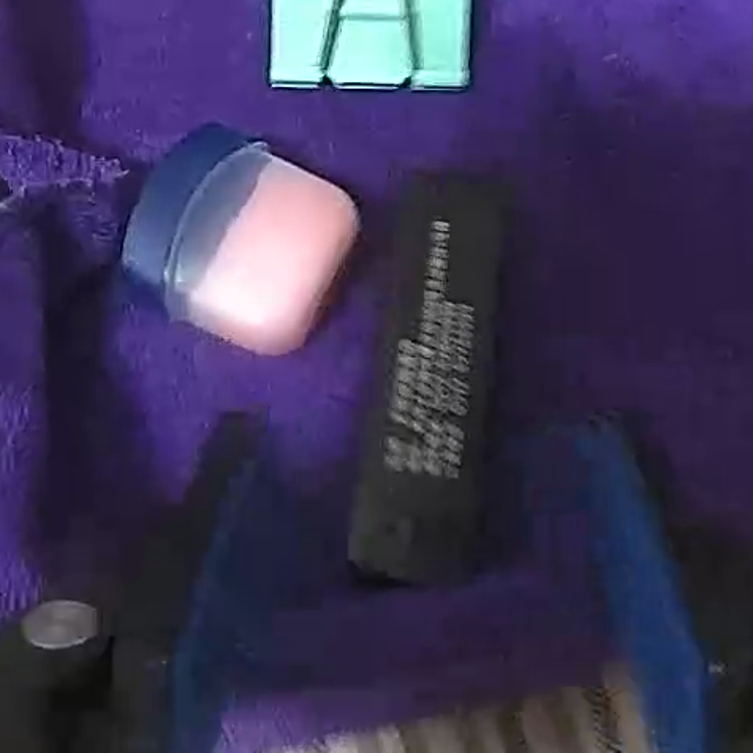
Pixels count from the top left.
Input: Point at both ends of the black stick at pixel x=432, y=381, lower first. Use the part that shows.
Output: x=409, y=586 and x=455, y=175
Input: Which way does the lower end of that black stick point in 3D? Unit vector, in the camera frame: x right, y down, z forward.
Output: [-0.13, 0.91, -0.39]
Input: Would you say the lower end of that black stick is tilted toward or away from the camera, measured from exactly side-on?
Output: toward
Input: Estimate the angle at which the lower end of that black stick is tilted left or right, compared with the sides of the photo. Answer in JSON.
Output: {"direction": "left", "degrees": 6}
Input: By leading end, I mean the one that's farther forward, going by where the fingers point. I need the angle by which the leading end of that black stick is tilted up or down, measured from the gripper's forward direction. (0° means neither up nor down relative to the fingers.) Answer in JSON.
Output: {"direction": "up", "degrees": 40}
